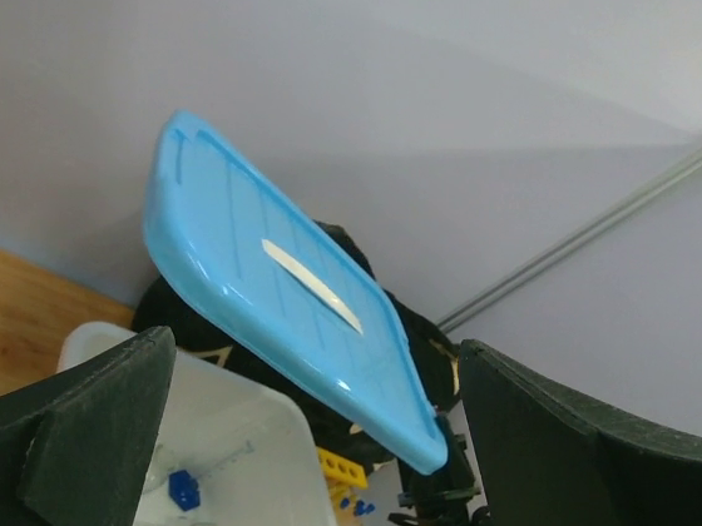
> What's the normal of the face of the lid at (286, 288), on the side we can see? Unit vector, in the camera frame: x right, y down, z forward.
x=0.79, y=-0.58, z=-0.20
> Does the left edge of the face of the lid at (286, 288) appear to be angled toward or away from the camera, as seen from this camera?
Toward.
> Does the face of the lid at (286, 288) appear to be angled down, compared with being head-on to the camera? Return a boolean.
False
